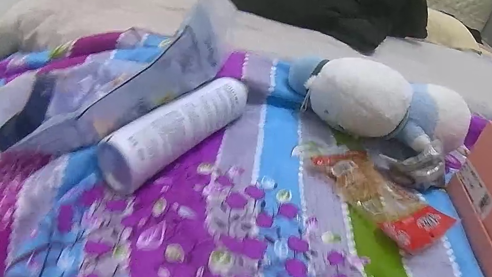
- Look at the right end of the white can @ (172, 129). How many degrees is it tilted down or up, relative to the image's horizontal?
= Up by 31 degrees
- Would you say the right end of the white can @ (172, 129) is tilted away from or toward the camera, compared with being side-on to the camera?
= Away from the camera
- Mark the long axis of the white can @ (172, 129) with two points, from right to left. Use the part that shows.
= (246, 89) and (102, 176)
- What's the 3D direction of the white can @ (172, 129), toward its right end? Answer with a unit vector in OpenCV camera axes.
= x=0.54, y=-0.37, z=0.76
